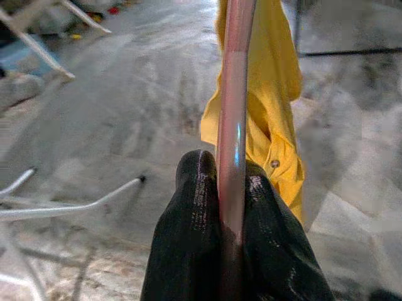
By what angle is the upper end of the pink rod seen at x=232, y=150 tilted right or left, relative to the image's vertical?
1 degree right
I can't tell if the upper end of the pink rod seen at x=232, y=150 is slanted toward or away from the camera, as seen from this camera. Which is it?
Away from the camera
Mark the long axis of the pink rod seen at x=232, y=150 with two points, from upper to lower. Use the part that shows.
x=234, y=0 and x=229, y=300
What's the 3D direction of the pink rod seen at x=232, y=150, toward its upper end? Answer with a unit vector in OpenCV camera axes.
[0.05, -0.96, 0.26]
